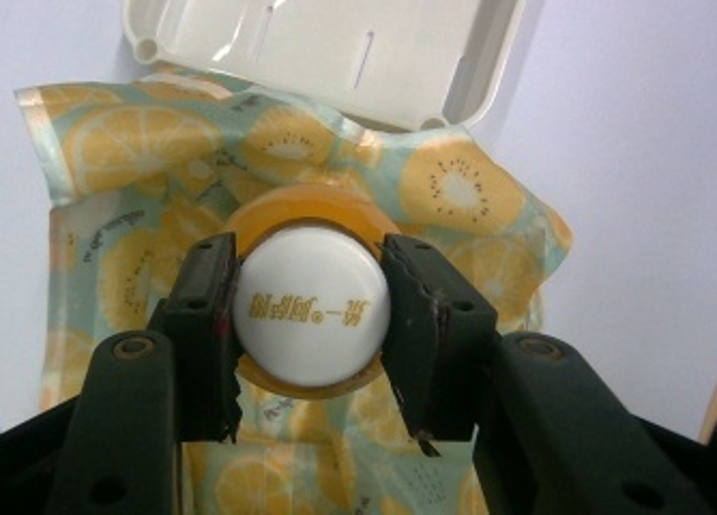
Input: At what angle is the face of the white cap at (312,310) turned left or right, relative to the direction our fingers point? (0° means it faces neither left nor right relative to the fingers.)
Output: left by 3 deg
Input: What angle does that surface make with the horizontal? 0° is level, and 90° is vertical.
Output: 7 deg
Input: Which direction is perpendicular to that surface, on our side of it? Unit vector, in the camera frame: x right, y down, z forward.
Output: (0.14, 0.06, -0.99)
